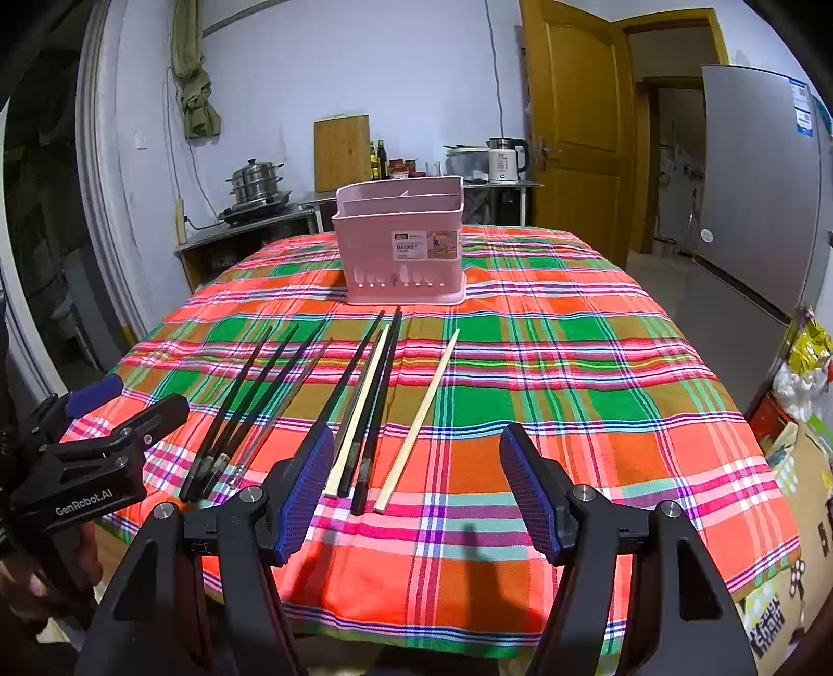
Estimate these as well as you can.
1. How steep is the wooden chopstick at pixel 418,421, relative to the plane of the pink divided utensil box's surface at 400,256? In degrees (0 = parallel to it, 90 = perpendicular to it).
81°.
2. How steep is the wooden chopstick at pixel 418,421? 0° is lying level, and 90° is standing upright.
0°.
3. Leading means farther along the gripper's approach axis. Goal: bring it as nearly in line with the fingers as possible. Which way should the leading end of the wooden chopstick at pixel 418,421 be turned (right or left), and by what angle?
Turn it 20° left.
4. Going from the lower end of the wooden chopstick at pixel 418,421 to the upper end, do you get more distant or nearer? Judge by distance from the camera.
More distant.
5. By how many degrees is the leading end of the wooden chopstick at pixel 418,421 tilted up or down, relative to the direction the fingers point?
21° up.
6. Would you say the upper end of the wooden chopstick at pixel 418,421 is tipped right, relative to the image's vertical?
Yes.
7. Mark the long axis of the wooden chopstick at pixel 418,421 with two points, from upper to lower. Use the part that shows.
458,328 and 377,512
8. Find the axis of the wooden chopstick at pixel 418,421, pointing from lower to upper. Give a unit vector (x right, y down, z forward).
[0.31, -0.53, 0.79]
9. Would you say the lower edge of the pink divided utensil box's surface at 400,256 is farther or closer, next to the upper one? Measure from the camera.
Farther.
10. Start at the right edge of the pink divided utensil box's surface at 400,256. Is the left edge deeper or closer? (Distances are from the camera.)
Deeper.
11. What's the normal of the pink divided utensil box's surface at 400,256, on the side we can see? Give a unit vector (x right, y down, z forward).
[-0.16, 0.58, -0.80]
